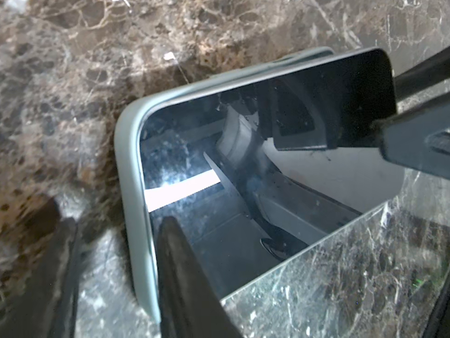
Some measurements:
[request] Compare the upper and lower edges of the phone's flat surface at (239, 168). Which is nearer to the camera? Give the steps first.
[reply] Normal (right, down, forward): [0.72, 0.18, -0.67]
Result: The upper edge
